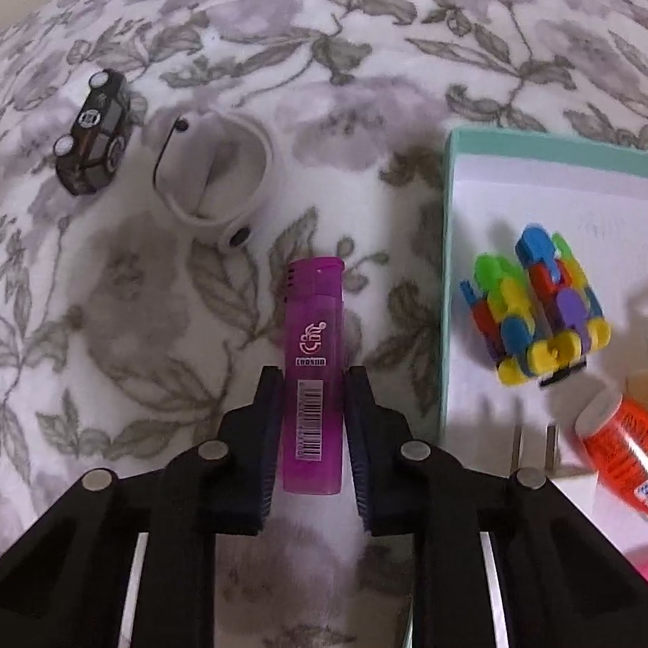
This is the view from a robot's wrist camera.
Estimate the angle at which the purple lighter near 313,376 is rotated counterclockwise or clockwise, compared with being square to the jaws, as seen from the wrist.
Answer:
1 degree clockwise
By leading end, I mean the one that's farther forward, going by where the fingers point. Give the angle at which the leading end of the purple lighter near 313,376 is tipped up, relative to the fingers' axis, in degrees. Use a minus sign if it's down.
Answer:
52
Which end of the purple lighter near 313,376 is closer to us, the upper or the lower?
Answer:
Lower
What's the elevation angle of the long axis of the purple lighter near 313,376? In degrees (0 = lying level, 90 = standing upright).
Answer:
5 degrees
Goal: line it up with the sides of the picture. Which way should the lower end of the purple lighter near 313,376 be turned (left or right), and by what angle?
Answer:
Turn it 1 degree right
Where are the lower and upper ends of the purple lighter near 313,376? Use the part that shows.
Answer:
311,495 and 315,255
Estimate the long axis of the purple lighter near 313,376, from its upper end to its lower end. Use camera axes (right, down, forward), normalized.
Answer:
x=0.00, y=0.96, z=-0.28
